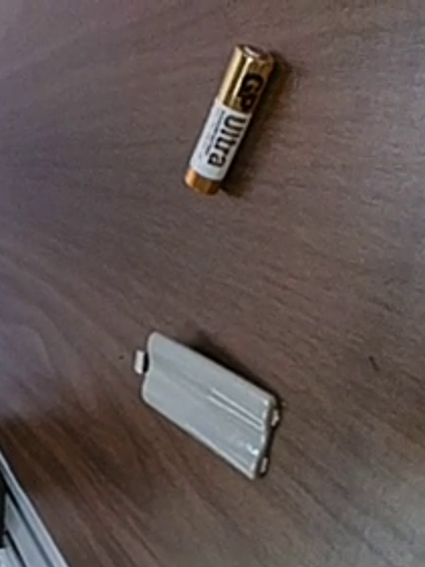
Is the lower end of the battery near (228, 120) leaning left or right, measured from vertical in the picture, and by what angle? 24° left
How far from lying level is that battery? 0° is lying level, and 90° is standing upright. 2°
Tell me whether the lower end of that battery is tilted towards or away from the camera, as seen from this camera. Away from the camera
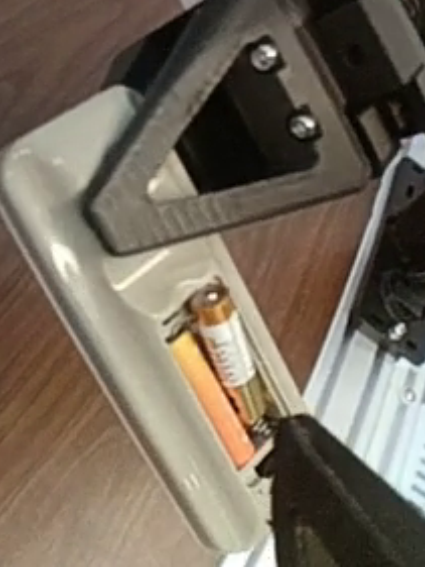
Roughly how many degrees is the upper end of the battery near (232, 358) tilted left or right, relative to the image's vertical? 22° left
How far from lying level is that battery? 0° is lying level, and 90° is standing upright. 31°
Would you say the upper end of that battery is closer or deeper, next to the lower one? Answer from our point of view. Closer
